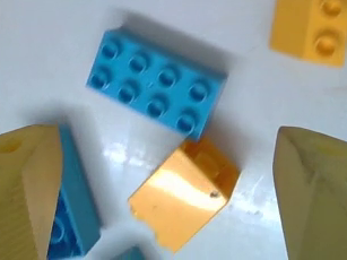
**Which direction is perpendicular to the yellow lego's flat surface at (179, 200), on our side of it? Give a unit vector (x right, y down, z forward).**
(-0.30, 0.29, -0.91)

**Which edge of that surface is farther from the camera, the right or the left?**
the left edge

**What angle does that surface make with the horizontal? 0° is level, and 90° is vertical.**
0°

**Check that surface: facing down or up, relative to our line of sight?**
down

